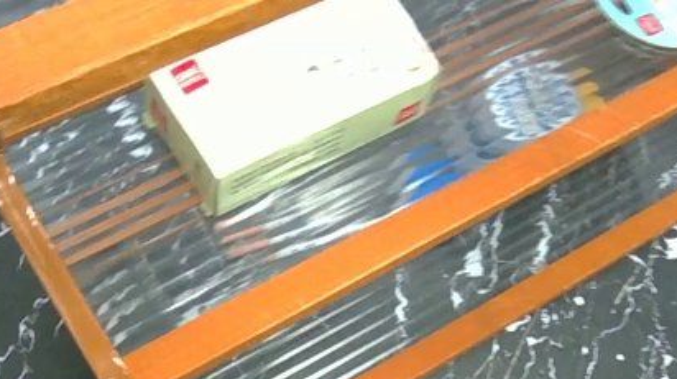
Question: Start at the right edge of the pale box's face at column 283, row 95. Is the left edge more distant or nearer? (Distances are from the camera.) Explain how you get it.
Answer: Normal (right, down, forward): [0.20, -0.29, -0.94]
Result: Nearer.

